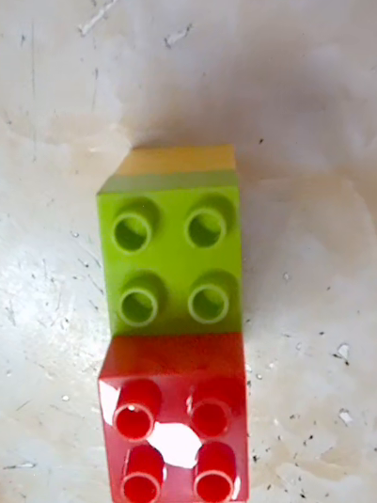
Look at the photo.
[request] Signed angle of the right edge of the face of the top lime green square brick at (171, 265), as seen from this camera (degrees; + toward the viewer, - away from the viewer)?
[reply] 3
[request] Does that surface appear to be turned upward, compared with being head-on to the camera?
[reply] No.
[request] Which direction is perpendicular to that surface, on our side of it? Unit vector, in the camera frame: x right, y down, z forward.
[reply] x=-0.03, y=0.19, z=-0.98
